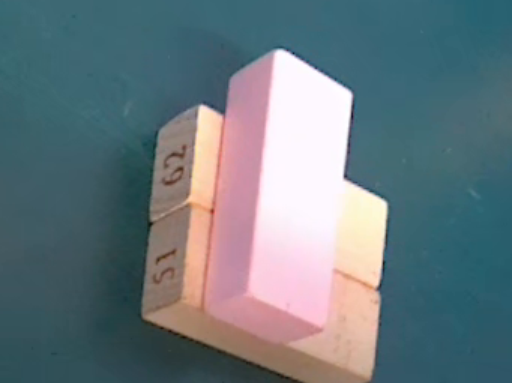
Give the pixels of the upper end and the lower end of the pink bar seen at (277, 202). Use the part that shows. (291, 49) and (265, 343)
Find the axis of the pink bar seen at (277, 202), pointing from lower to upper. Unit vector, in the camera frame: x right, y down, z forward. x=0.01, y=-0.91, z=0.42
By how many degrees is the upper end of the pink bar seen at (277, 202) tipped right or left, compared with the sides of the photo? 5 degrees right
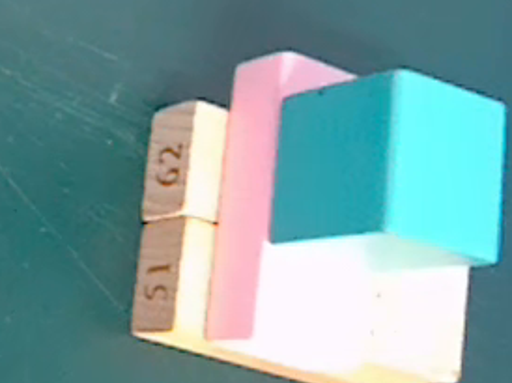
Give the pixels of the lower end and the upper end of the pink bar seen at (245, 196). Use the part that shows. (229, 342) and (262, 50)
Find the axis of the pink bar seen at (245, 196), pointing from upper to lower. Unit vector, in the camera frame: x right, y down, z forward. x=-0.11, y=0.97, z=-0.23
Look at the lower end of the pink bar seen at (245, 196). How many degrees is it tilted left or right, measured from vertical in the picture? 6 degrees left
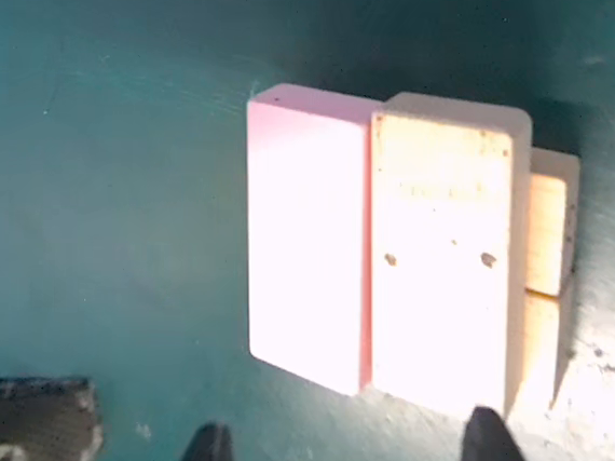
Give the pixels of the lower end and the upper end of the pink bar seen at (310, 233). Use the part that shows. (306, 396) and (314, 84)
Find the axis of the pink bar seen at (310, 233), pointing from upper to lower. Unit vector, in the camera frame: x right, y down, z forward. x=-0.02, y=0.89, z=0.46
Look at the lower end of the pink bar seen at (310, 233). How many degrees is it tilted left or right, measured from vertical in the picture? 2 degrees left
